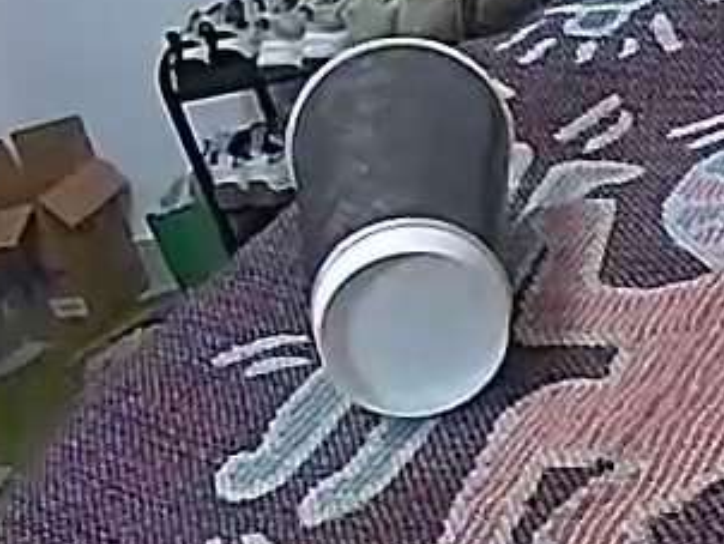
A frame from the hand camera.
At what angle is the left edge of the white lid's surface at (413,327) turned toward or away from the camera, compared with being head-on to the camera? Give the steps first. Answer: Normal (right, down, forward): x=-0.04, y=0.43, z=-0.90
Result: 0°
